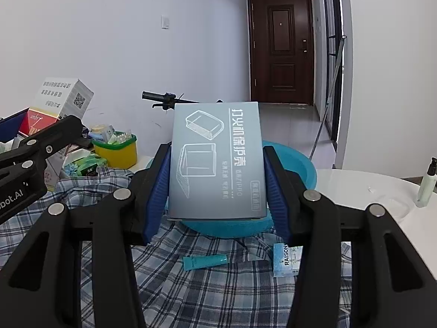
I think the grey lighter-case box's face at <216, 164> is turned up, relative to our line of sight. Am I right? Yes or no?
Yes.
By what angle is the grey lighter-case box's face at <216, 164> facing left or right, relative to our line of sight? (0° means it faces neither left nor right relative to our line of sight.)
Left by 3 deg.
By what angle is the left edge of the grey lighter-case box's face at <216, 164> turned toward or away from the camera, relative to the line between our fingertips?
Away from the camera by 3 deg.
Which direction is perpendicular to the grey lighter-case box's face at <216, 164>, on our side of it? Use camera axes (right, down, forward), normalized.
[-0.03, -0.22, -0.97]
